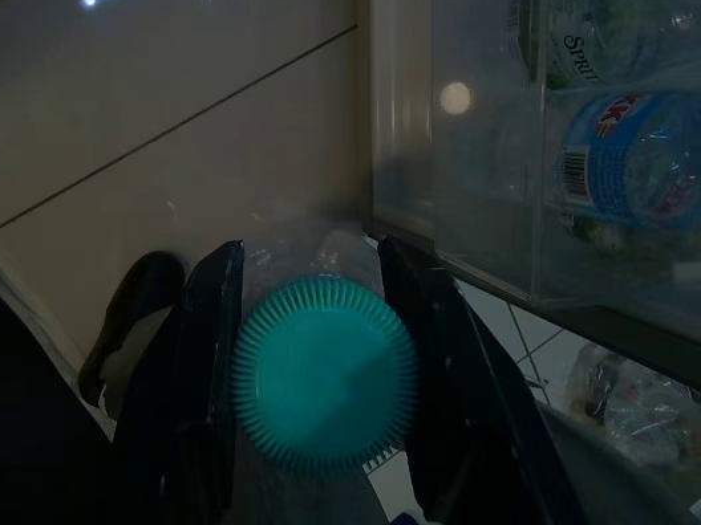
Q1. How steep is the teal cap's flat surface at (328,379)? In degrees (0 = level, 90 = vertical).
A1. 21 deg

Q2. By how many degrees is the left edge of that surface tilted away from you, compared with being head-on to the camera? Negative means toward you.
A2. -6

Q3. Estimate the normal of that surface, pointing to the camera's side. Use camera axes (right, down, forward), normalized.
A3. [0.14, 0.03, -0.99]

